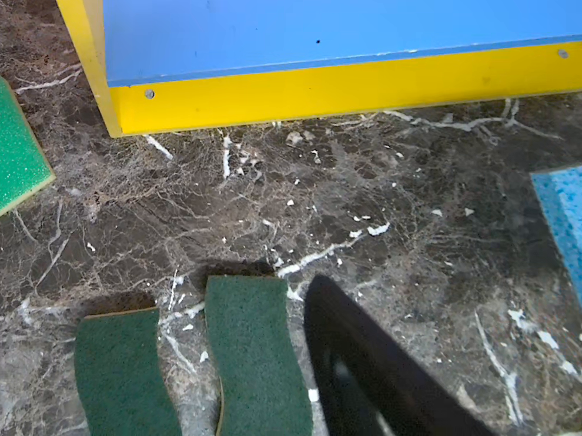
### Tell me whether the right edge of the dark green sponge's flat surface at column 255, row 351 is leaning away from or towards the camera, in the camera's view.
away

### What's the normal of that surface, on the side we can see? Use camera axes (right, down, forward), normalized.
(0.30, -0.10, -0.95)

